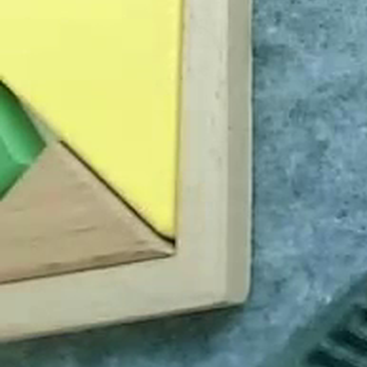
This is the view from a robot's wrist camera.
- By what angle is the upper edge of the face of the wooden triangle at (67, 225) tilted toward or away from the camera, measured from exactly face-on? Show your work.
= Normal (right, down, forward): (-0.55, -0.12, -0.82)
Result: 7 degrees away from the camera
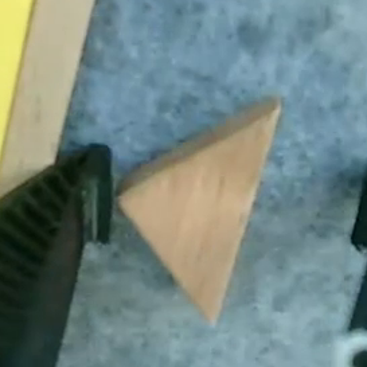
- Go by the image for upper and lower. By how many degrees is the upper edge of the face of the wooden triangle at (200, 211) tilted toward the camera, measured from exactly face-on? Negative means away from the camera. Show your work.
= Normal (right, down, forward): (0.01, 0.53, -0.85)
Result: 34
